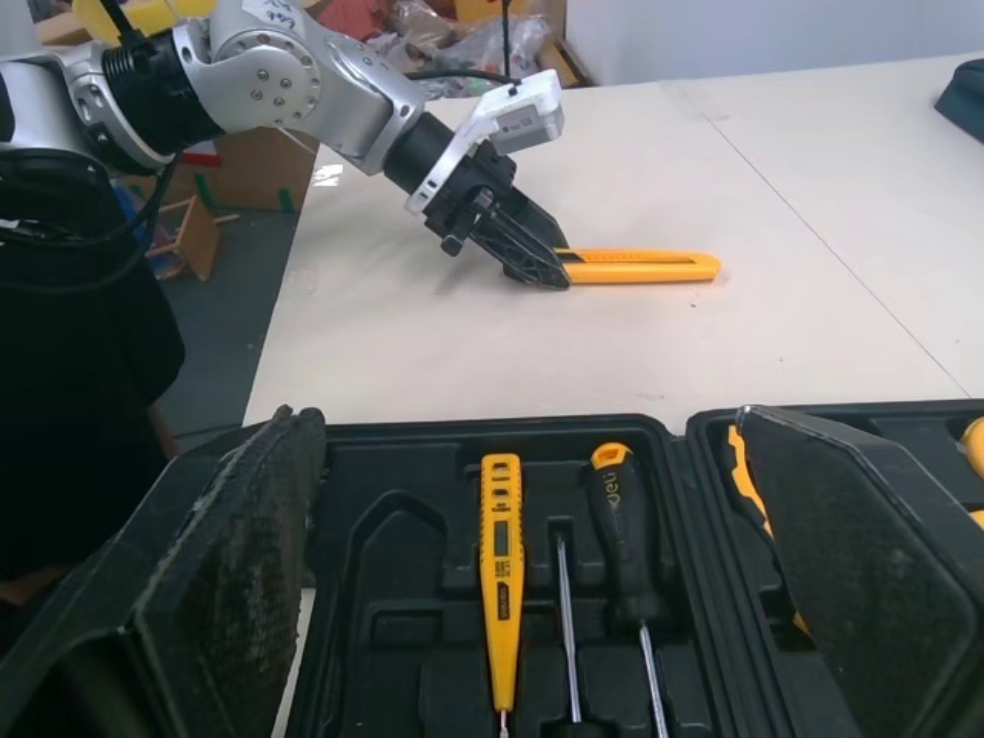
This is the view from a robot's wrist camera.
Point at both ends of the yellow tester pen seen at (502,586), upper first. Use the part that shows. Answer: (500,454) and (504,737)
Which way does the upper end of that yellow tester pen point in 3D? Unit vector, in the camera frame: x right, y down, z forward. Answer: [0.00, -0.72, 0.70]
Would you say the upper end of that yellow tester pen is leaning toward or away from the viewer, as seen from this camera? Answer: Away.
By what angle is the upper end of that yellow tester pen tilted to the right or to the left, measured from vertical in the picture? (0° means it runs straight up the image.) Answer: Left by 1 deg.
